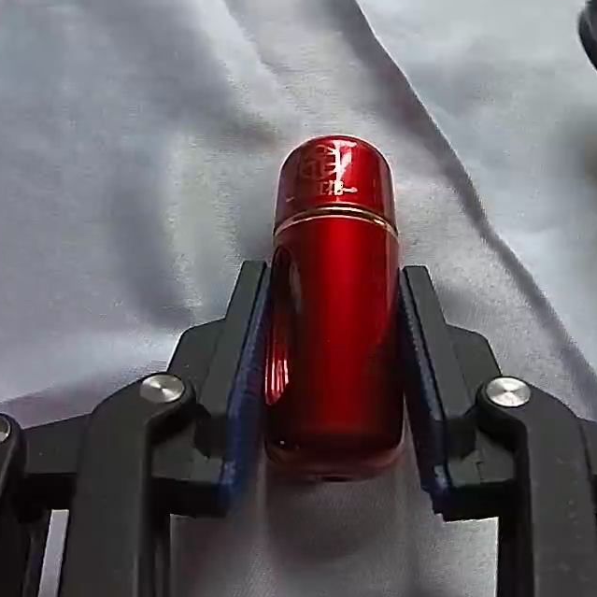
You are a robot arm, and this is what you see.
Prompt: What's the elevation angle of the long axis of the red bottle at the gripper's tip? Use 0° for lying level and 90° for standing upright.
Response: 2 degrees

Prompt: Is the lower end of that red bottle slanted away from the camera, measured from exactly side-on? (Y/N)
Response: N

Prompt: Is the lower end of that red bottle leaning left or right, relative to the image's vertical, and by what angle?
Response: Right by 1 degree

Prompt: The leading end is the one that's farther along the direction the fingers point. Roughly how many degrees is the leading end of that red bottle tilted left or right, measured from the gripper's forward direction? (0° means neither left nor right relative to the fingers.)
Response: 0 degrees

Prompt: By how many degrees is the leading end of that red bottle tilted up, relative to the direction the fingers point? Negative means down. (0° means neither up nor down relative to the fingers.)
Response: 36

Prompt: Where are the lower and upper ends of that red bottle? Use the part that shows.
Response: (337, 479) and (333, 136)

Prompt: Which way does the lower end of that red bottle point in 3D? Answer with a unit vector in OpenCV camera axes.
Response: x=-0.02, y=0.93, z=-0.37

